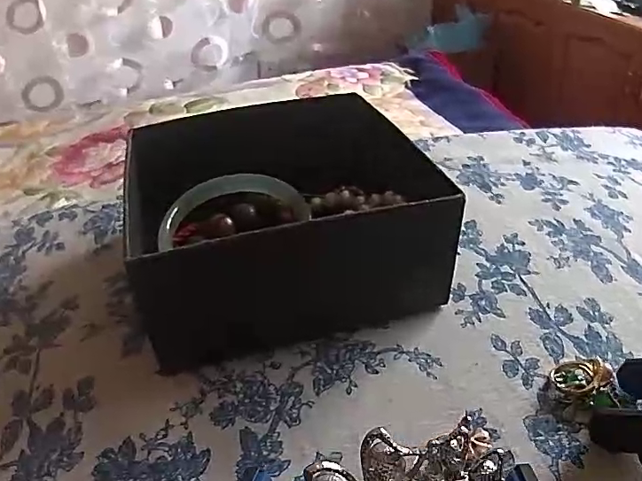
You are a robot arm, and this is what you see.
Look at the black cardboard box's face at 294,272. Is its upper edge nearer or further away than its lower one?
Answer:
Nearer.
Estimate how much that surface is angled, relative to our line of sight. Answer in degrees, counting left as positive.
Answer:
-19
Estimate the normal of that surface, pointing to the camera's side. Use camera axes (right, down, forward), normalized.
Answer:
x=0.29, y=0.54, z=-0.79
